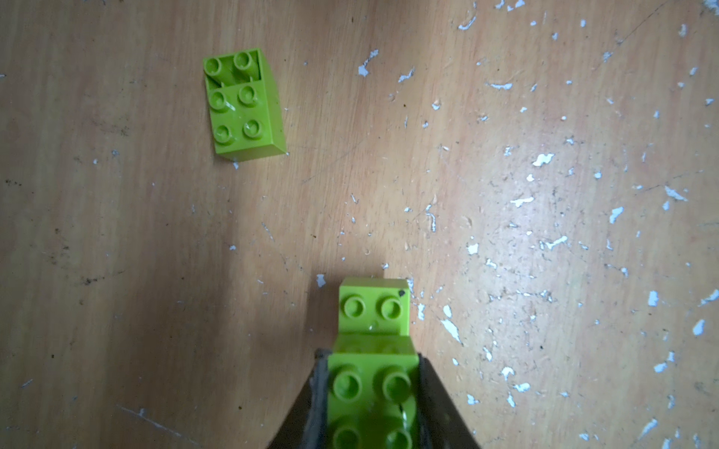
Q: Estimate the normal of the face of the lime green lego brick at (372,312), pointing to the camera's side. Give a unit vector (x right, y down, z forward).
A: x=-0.03, y=-0.08, z=-1.00
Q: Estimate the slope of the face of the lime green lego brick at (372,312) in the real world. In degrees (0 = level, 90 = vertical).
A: 6 degrees
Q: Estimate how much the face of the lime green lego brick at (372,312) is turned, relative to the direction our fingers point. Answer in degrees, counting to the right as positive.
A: 0
